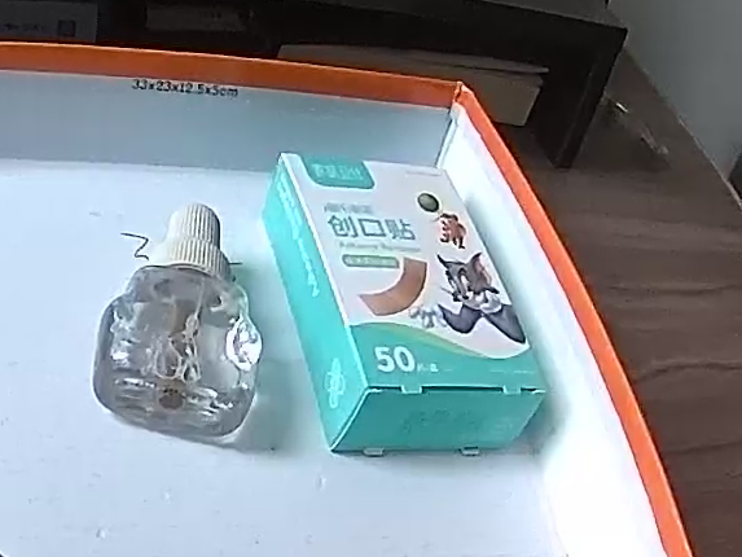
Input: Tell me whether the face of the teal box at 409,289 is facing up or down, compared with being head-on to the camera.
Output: up
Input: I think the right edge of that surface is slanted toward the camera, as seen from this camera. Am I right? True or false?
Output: false
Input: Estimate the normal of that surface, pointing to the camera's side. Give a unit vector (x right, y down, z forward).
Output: x=0.36, y=-0.69, z=-0.63
